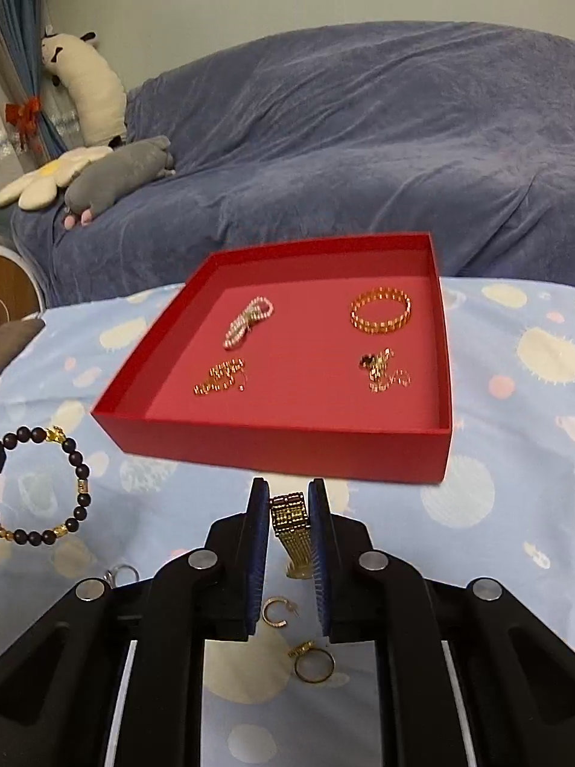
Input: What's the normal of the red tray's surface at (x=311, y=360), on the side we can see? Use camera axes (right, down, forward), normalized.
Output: x=-0.24, y=-0.69, z=-0.68
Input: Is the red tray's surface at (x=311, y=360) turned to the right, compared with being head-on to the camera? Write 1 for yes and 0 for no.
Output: 0
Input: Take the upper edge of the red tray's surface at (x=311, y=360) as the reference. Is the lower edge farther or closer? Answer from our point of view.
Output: Closer.
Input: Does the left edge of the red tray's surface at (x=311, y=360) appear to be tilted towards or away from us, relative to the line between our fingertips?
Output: Away from us.
